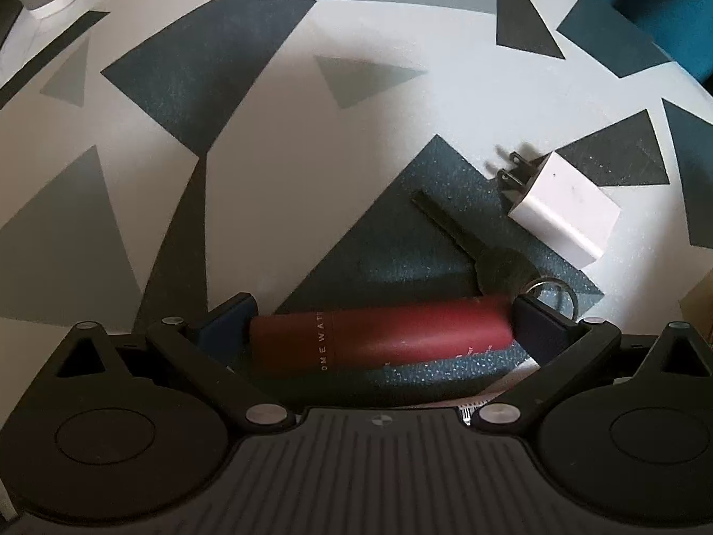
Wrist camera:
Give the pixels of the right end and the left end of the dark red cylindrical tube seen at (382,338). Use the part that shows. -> (513,321) and (250,345)
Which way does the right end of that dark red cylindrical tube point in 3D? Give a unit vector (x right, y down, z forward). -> x=1.00, y=-0.07, z=0.07
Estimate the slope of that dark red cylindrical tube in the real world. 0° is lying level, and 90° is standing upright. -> 1 degree
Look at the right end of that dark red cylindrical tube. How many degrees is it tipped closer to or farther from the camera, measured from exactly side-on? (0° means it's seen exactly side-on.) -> 7 degrees farther
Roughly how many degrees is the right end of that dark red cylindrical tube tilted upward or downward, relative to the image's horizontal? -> 5 degrees up
